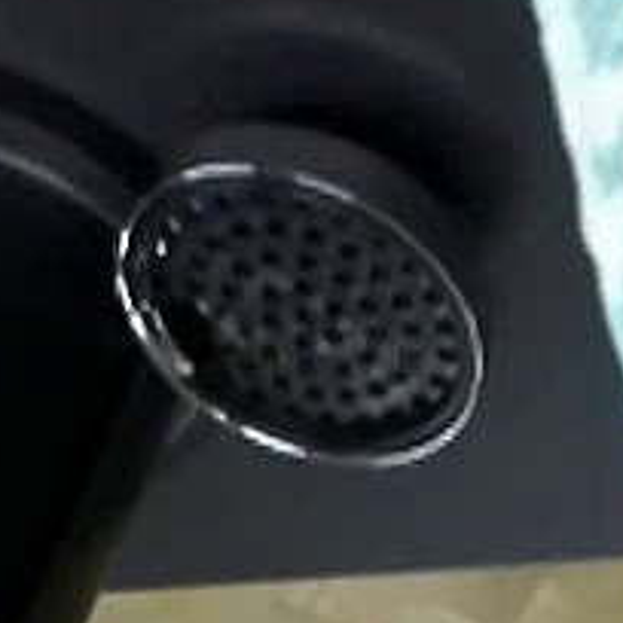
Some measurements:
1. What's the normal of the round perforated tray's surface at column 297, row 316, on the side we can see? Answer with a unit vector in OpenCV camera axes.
[-0.29, 0.70, -0.65]
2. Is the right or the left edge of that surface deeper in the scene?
left
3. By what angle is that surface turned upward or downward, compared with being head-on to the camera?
47° down
